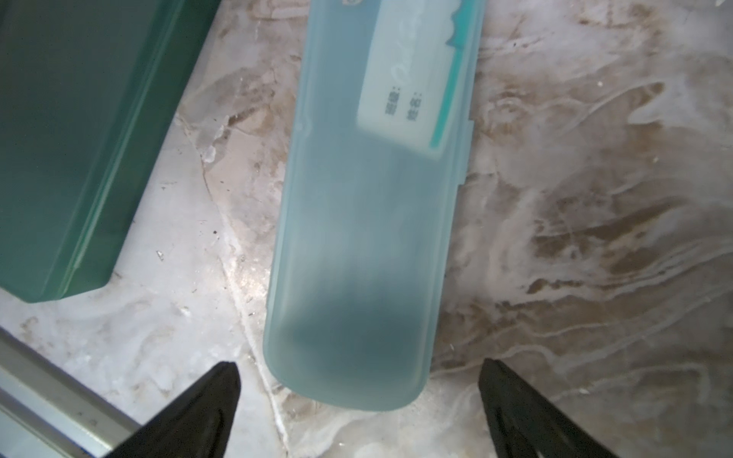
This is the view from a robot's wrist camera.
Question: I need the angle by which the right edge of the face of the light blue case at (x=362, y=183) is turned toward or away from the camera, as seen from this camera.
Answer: 2° toward.

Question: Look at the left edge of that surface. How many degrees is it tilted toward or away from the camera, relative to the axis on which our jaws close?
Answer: 2° away.

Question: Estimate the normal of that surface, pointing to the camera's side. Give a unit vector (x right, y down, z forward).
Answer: x=-0.02, y=0.02, z=-1.00

